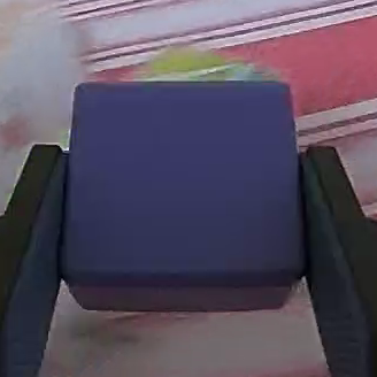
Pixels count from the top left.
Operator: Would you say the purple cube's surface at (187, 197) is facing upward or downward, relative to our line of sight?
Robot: up
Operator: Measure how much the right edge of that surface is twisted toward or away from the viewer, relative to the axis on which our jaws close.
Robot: toward by 1°
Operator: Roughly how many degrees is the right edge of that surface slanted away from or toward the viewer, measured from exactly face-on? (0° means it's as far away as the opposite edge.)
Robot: 0°
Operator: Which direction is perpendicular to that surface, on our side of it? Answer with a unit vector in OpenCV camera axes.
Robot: x=0.00, y=-0.37, z=-0.93
